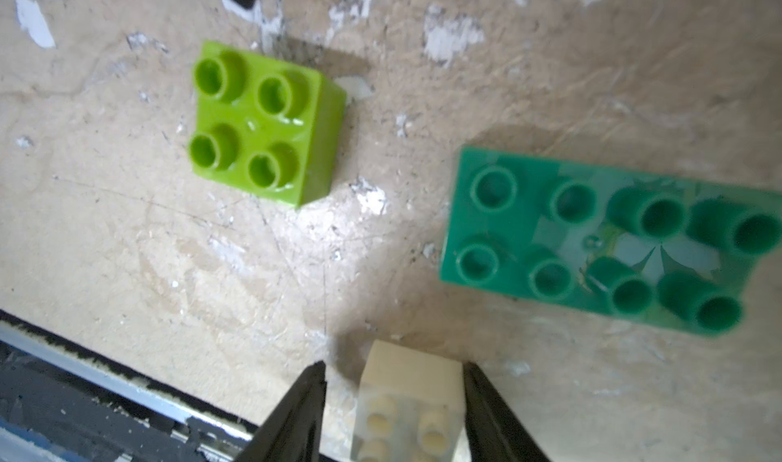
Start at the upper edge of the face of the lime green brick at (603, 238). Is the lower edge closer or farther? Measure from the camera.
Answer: farther
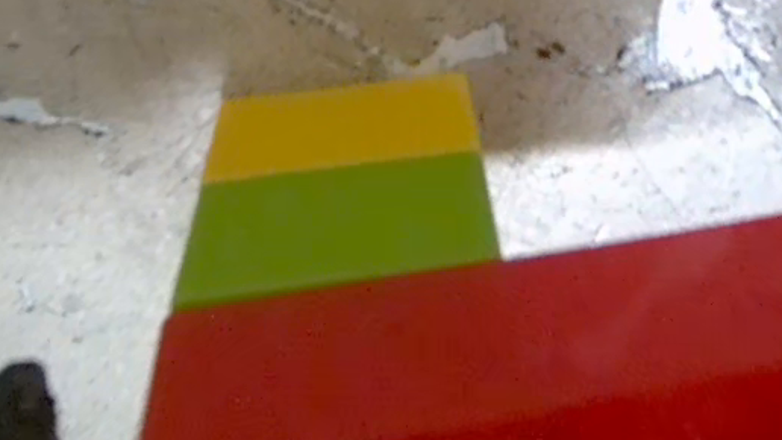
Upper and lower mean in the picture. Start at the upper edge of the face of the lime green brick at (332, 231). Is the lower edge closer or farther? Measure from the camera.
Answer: closer
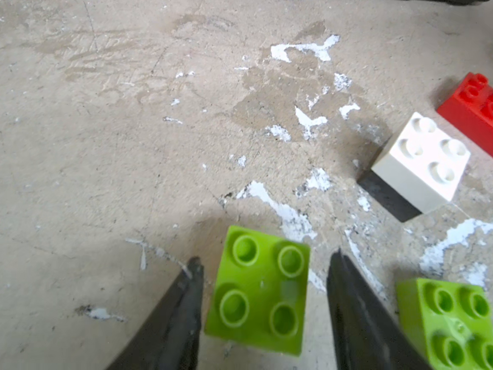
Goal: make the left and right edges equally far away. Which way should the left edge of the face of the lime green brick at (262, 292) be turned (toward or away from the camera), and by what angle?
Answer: turn it away from the camera by 4 degrees
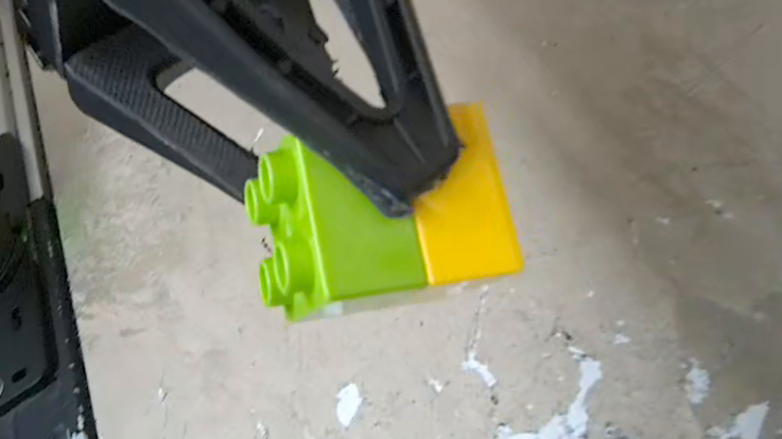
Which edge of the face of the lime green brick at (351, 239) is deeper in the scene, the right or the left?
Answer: the right edge
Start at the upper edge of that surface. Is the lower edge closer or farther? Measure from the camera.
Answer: closer
